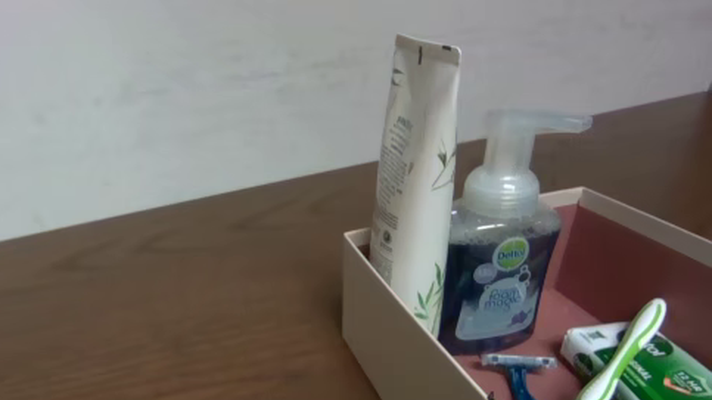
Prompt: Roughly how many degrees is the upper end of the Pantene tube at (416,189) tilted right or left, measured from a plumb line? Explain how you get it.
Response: Ends: upper (427,33); lower (406,331)
Axis, lower to upper (right, down, forward): [0.01, -0.96, -0.29]
Up: [0.01, -0.91, -0.41]
Result: 1 degree left

